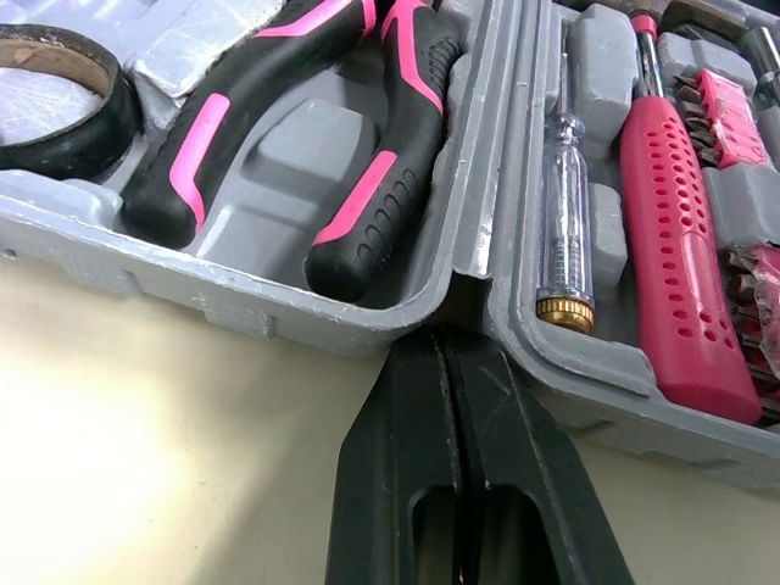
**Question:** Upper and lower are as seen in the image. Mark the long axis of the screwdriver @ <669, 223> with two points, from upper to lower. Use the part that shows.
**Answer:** <637, 16> and <698, 423>

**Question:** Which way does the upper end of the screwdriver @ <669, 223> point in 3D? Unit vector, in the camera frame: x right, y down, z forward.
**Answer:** (0.23, -0.79, 0.57)

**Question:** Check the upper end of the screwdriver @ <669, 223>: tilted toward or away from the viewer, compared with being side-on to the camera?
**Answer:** Away.

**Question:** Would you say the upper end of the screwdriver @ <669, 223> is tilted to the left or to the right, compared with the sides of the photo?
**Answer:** Left.

